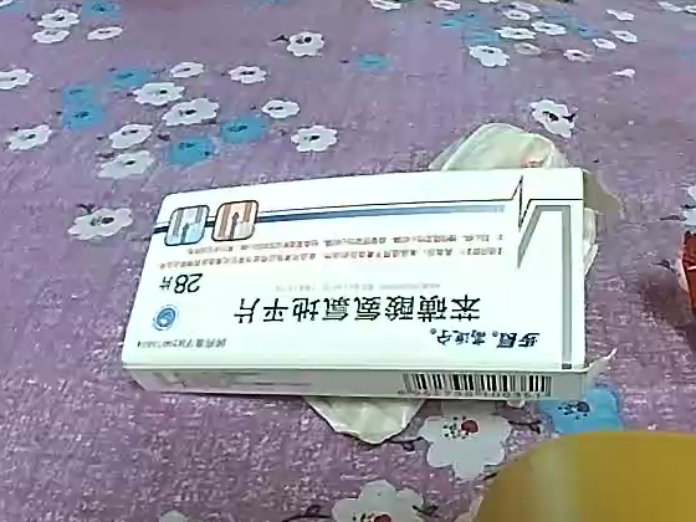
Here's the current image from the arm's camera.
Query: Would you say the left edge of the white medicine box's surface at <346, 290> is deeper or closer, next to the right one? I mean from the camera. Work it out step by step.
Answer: Normal (right, down, forward): x=-0.24, y=-0.48, z=-0.85
Result: Deeper
